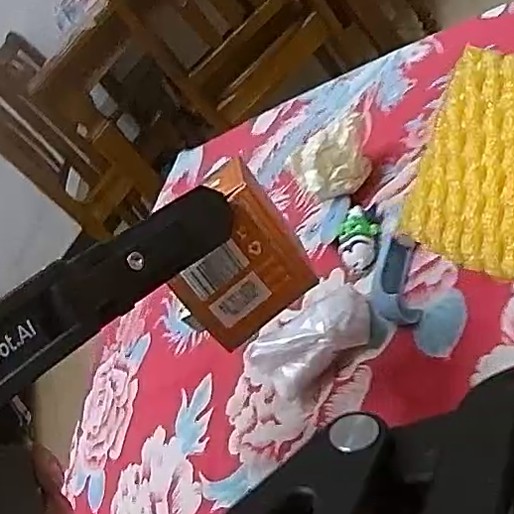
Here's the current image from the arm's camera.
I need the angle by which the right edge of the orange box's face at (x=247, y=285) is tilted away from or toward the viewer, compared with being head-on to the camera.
10° away from the viewer
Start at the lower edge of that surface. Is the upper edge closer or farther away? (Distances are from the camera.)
closer
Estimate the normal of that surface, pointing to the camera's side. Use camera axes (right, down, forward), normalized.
[0.16, 0.43, -0.89]
